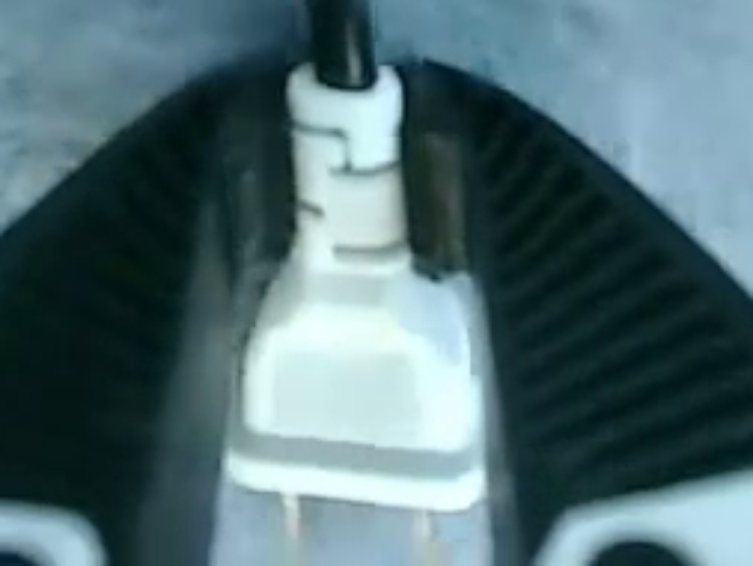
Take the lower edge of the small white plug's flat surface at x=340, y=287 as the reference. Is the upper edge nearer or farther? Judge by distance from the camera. Nearer
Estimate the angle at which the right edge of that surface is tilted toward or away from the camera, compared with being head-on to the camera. Toward by 3 deg
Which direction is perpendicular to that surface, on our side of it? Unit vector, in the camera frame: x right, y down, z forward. [-0.03, 0.49, -0.87]
